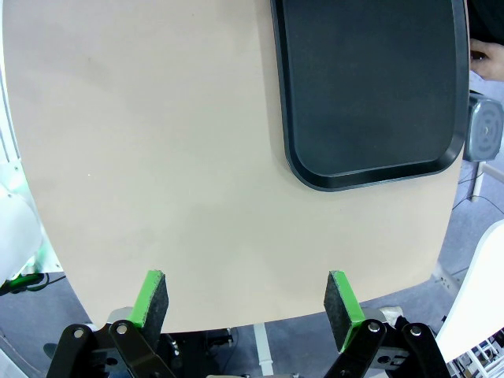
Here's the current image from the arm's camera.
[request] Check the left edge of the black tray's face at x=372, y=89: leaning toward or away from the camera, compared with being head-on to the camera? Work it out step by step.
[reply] Normal (right, down, forward): [0.12, 0.40, -0.91]
Result: toward the camera
